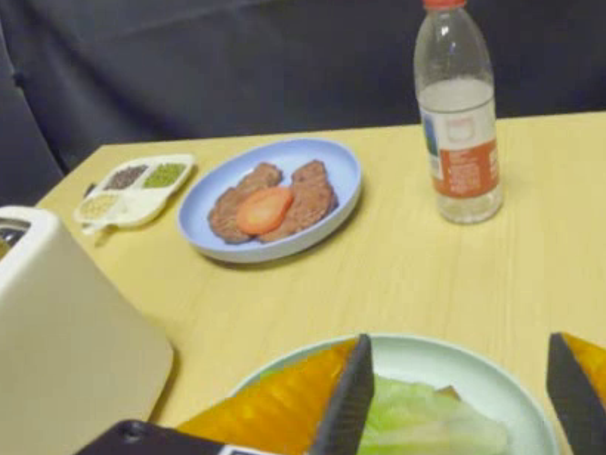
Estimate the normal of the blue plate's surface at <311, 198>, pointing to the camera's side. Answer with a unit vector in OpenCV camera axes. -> (-0.32, -0.71, -0.62)
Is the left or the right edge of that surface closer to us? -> right
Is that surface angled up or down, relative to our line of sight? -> up
